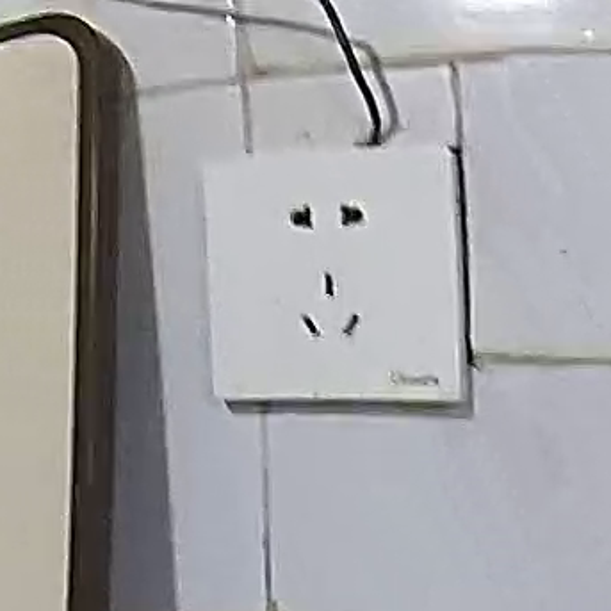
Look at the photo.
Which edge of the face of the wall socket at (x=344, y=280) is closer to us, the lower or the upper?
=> the lower edge
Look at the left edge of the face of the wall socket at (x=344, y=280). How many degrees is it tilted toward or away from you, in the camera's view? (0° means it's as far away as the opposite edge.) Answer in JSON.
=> {"direction": "away", "degrees": 20}
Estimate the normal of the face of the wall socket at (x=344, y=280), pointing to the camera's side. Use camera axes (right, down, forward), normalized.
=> (-0.36, -0.16, -0.92)
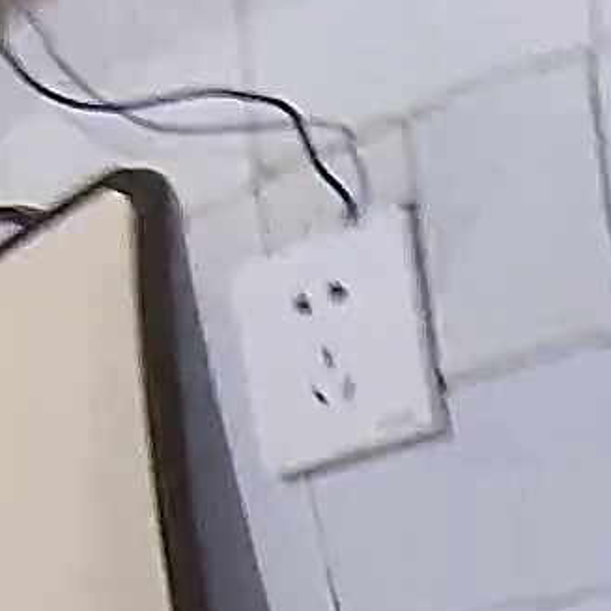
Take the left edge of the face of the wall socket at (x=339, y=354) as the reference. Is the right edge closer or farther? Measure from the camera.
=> closer
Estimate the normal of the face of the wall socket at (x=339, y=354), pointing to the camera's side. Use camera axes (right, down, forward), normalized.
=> (-0.63, 0.07, -0.77)
